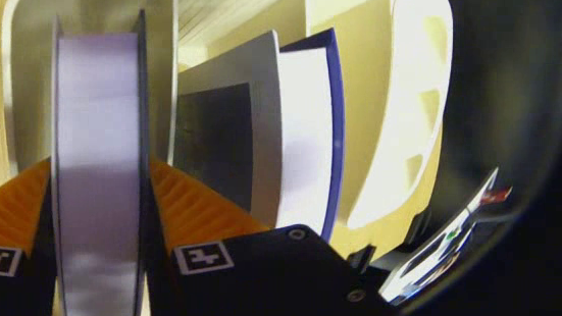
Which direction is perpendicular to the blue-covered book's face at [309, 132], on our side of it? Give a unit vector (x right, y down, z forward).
(0.46, 0.18, -0.87)
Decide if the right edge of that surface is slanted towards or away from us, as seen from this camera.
away
